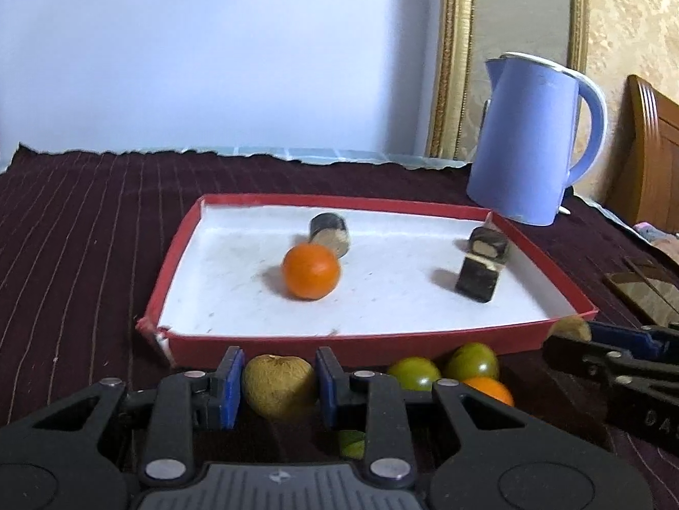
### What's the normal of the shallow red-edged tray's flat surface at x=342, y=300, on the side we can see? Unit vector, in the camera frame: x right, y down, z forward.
x=0.13, y=-0.85, z=-0.50

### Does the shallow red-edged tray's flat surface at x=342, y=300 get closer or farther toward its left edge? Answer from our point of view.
closer

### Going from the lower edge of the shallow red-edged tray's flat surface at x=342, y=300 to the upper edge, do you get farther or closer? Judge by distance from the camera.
farther

